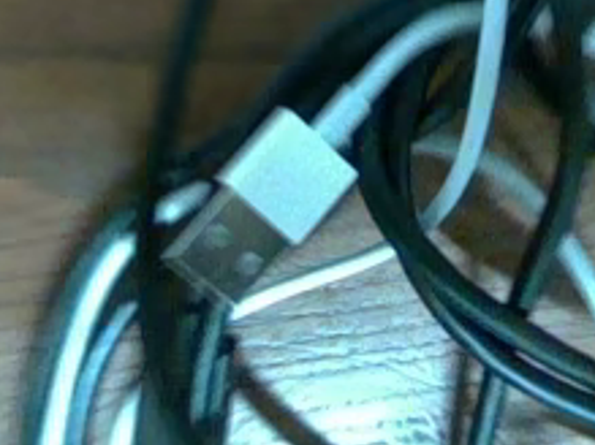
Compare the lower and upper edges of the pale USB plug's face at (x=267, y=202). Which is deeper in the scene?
The lower edge
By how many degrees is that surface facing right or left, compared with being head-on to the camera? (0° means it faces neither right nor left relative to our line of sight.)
Left by 4°
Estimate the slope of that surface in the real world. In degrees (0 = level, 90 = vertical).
6°
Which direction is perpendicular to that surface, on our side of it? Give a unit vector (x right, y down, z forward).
(-0.04, 0.24, -0.97)
